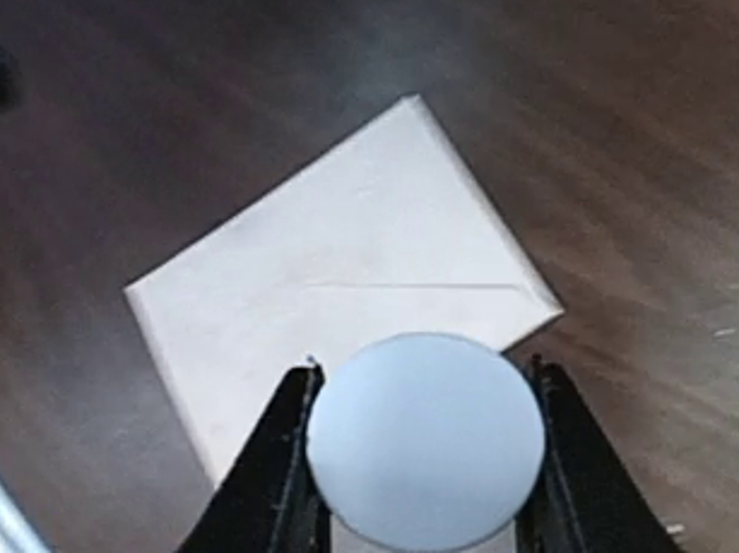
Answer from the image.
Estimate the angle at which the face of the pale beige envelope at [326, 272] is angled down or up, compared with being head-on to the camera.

up by 8°

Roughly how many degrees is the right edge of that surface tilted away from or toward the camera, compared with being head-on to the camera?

toward by 25°

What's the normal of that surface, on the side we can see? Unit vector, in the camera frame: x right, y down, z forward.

[-0.37, -0.12, -0.92]

